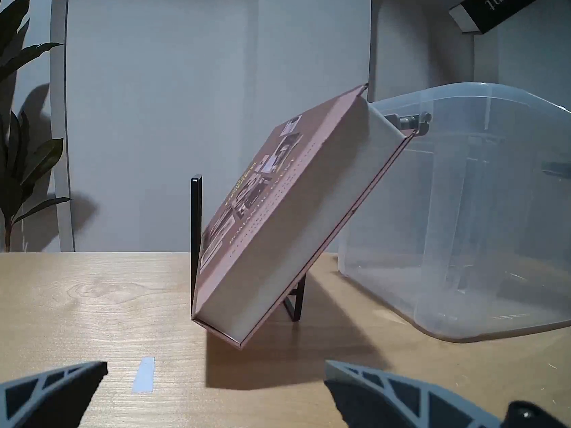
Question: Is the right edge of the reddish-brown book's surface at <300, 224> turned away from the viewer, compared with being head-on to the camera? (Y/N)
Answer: Y

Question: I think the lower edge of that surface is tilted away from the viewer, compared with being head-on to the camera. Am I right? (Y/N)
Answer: Y

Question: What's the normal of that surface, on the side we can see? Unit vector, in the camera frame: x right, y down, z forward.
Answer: x=0.17, y=0.14, z=-0.97

